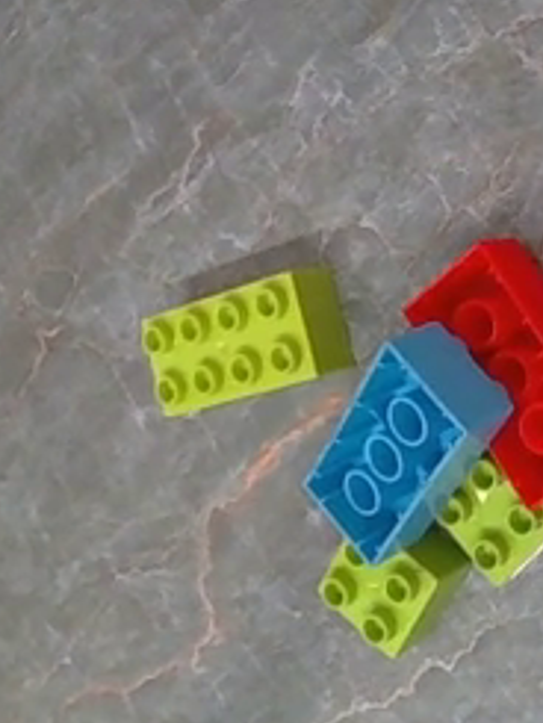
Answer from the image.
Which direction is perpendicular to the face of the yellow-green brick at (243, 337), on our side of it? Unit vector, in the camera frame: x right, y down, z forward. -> [-0.65, 0.13, -0.75]
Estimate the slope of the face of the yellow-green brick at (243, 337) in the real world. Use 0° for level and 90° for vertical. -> 1 degree
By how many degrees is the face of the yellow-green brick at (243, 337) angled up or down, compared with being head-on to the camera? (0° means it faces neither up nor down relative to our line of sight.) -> down by 9 degrees
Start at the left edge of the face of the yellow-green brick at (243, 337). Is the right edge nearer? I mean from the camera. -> yep
